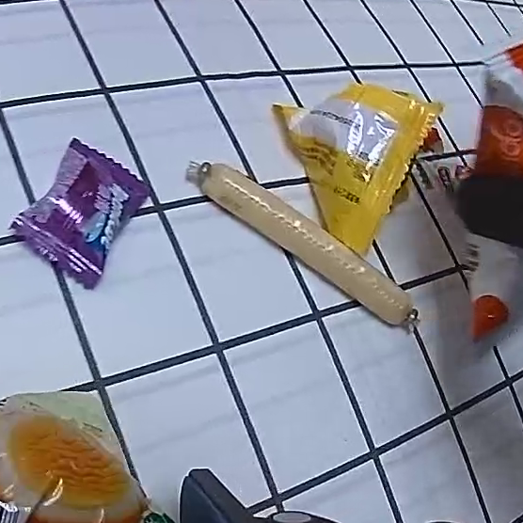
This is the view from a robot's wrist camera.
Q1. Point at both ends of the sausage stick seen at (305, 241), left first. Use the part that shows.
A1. (190, 164) and (416, 323)

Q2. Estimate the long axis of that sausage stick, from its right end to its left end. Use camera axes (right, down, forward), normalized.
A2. x=-0.82, y=-0.55, z=-0.16

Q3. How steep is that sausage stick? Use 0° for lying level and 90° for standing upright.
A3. 1 deg

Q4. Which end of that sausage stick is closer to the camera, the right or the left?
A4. the left end

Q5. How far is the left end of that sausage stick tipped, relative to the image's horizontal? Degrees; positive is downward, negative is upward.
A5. -35

